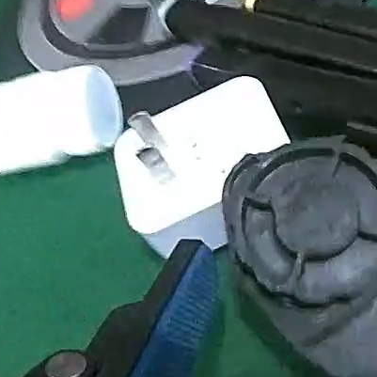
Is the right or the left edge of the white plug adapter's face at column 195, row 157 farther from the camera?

the left edge

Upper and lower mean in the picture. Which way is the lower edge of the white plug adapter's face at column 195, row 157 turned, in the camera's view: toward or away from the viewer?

toward the viewer

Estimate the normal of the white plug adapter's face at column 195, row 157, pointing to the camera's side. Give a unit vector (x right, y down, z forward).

[-0.40, -0.52, -0.76]

